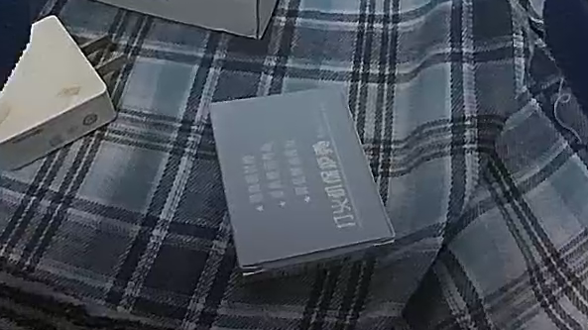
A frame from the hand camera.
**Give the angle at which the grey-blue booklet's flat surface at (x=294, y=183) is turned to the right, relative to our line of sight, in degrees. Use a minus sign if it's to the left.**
1

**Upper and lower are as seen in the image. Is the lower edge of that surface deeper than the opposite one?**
No.

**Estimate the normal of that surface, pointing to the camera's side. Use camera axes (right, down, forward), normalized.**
[0.01, -0.45, -0.89]

